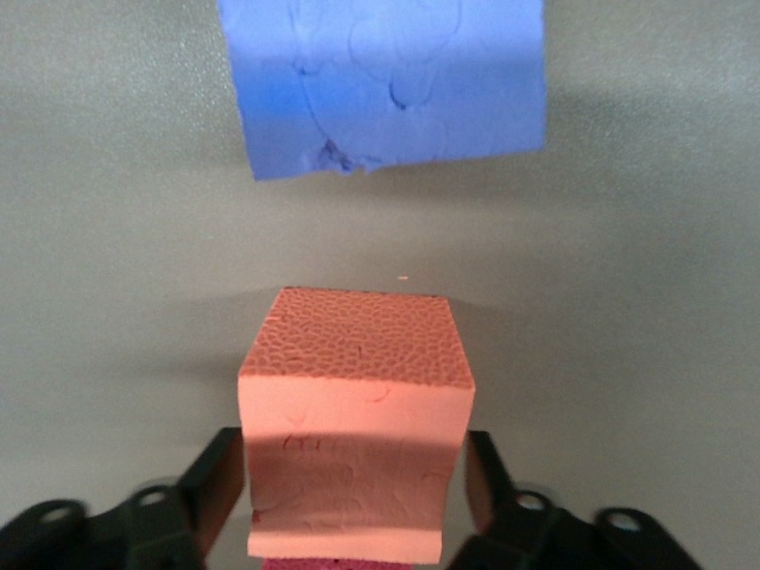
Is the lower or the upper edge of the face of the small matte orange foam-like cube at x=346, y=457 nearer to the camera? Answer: The upper edge
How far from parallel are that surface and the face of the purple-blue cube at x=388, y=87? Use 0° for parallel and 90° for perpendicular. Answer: 1°
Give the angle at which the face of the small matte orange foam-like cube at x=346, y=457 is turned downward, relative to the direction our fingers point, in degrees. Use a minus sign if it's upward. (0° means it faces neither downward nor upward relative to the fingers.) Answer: 16
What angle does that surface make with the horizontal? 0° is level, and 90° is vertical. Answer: 1°
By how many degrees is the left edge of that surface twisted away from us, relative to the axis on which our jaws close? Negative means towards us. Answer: -1
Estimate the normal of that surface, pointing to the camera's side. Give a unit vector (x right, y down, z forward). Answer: x=0.01, y=0.35, z=-0.94
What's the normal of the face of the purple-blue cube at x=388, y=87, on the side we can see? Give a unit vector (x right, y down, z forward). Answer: x=0.03, y=0.35, z=-0.94
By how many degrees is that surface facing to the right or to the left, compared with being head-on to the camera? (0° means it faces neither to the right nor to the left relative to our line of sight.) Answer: To the right by 3°
